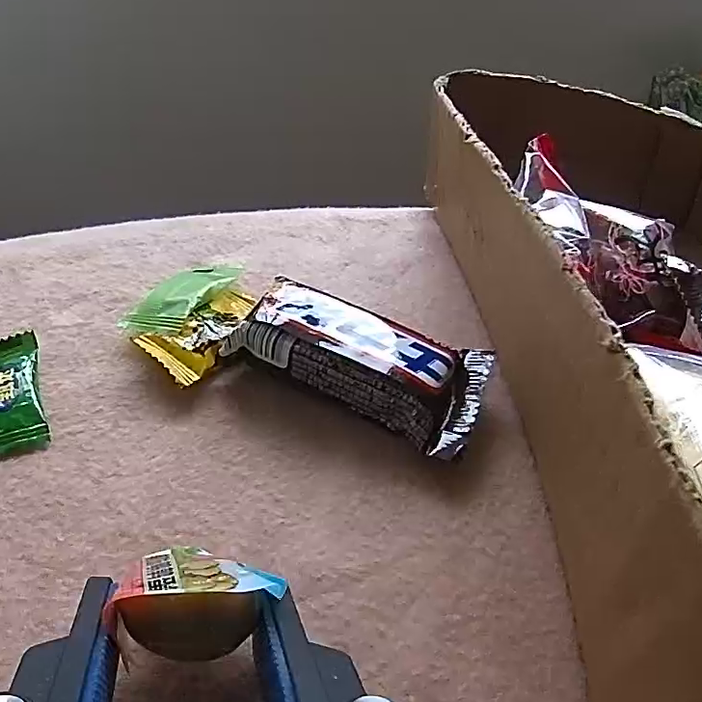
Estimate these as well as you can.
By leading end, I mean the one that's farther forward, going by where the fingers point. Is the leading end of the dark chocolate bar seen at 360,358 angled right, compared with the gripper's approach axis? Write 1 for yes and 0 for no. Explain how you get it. Ends: left 239,301; right 479,419
Axis, right to left (right, down, forward): [-0.89, -0.42, 0.15]
Fingers: [-0.28, -0.10, 0.95]
Result: 0
